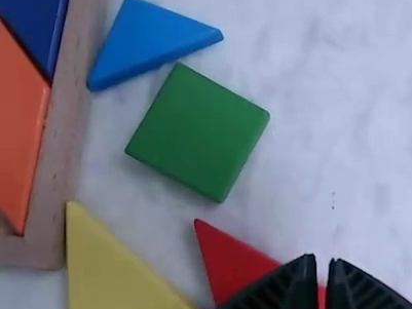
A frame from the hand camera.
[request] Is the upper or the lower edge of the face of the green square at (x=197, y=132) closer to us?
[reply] Lower
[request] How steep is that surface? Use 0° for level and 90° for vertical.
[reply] 1 deg
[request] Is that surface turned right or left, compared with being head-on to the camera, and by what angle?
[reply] 12 deg left
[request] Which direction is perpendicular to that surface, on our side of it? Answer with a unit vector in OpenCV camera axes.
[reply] [-0.19, -0.16, -0.97]
